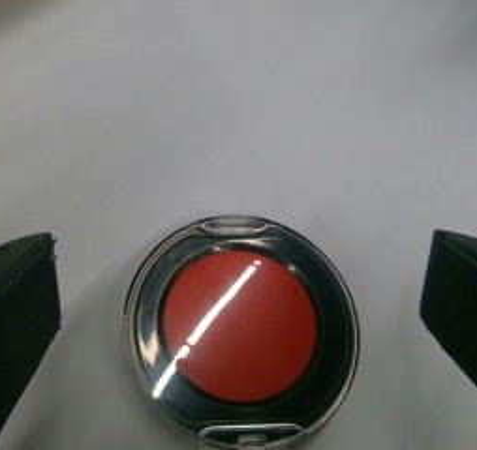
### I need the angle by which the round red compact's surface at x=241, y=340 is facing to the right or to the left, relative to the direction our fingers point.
right by 4 degrees

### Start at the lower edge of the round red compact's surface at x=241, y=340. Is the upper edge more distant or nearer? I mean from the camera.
more distant

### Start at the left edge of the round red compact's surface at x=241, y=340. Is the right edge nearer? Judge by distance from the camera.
no

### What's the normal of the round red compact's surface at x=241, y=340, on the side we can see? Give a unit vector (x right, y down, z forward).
[0.14, -0.47, -0.87]

